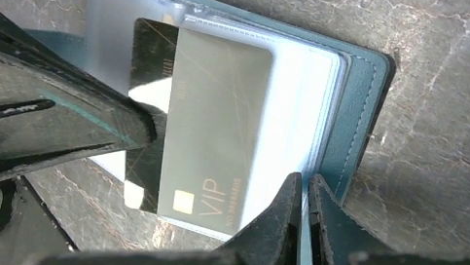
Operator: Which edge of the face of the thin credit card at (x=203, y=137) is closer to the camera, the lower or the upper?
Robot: the upper edge
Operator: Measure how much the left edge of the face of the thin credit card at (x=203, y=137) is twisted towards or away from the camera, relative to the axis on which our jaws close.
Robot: away from the camera by 11°
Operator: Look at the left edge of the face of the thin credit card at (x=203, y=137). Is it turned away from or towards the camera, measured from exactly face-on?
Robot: away from the camera
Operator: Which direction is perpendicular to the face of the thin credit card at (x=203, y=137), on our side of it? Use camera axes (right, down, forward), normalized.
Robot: x=-0.36, y=0.28, z=-0.89
